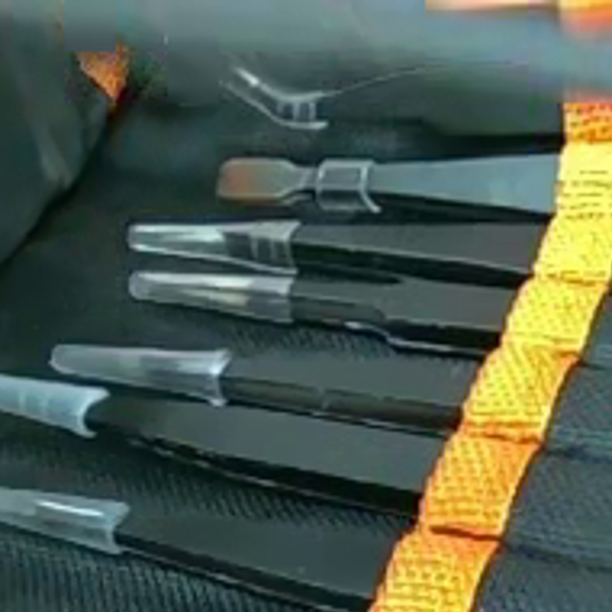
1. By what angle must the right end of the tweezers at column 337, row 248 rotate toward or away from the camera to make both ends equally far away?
Turn it 24° away from the camera.
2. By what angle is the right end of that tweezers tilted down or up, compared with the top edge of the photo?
3° down.
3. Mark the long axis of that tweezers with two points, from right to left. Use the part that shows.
column 540, row 258 and column 130, row 239
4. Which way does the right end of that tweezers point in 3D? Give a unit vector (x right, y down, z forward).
(0.91, 0.04, -0.42)
